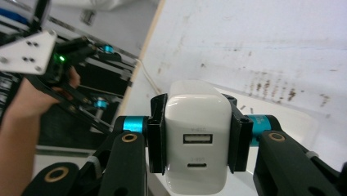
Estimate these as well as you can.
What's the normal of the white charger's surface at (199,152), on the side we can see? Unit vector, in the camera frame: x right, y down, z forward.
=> (-0.01, 0.21, -0.98)
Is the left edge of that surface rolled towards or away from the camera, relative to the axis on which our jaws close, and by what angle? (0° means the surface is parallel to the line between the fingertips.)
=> 1° away
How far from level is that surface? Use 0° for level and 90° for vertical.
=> 58°
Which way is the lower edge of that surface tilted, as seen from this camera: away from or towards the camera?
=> away
